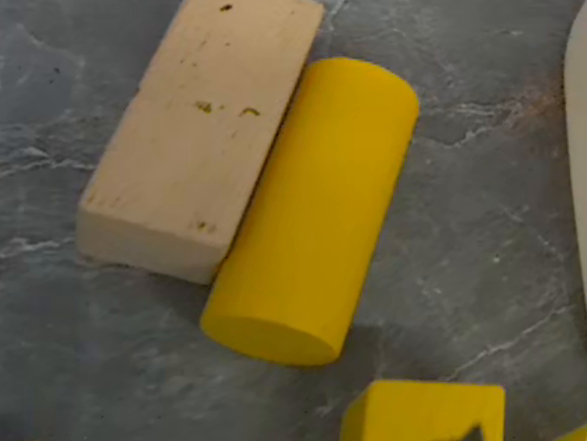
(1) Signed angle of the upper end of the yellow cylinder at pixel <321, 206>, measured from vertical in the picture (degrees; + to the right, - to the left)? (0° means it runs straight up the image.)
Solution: 21
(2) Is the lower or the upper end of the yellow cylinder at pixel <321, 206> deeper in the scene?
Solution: the upper end
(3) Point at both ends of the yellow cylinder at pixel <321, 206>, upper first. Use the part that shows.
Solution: <376, 66> and <261, 360>
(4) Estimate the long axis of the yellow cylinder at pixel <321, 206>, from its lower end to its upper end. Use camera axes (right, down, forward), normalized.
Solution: [0.33, -0.89, 0.31]
